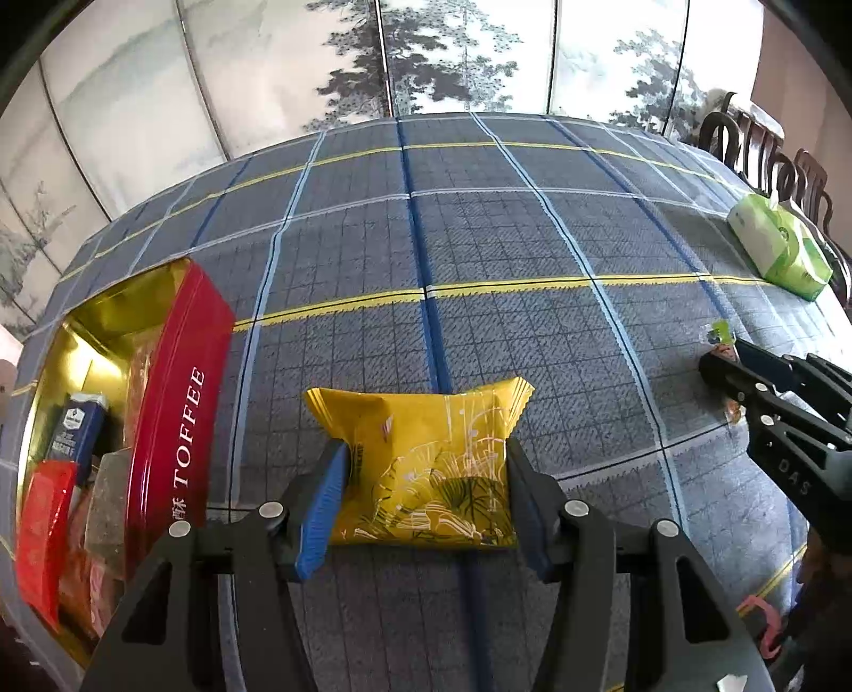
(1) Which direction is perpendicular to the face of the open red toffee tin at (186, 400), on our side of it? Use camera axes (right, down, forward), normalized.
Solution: [0.99, -0.13, 0.03]
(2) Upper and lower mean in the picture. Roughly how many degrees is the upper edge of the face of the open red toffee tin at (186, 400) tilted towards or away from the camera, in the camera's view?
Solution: 8 deg away from the camera
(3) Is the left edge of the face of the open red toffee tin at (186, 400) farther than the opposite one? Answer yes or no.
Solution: no
